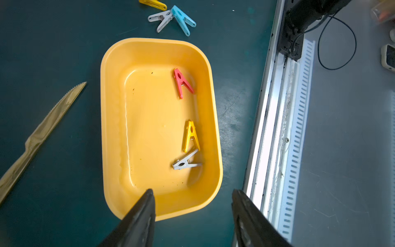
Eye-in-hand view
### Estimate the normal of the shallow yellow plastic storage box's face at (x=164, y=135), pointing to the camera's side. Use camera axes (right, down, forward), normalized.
x=0.28, y=-0.10, z=-0.96

